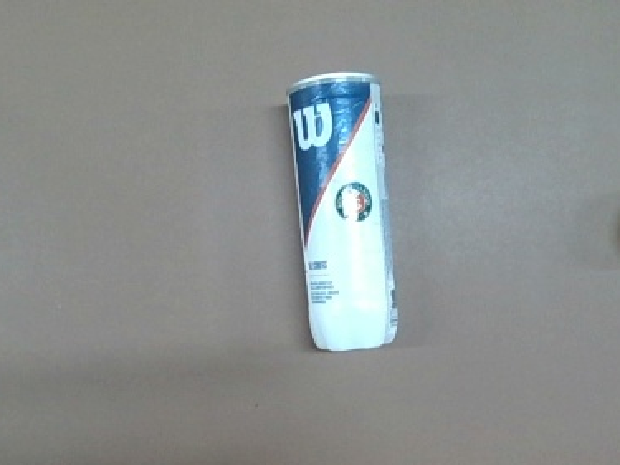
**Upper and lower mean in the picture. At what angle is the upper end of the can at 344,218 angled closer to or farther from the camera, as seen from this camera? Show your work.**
Ends: upper 333,73; lower 354,349
Axis, lower to upper (right, down, forward): [-0.09, -1.00, 0.05]
Result: 4 degrees farther from the camera

